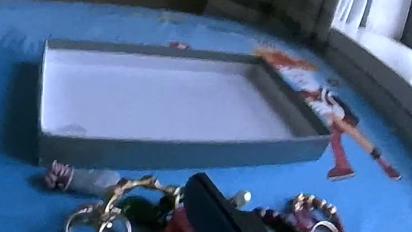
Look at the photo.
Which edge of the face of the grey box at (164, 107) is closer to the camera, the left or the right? the left edge
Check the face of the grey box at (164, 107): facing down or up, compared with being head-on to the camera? up
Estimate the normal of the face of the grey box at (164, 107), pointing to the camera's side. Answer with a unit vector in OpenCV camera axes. [0.30, -0.79, -0.53]
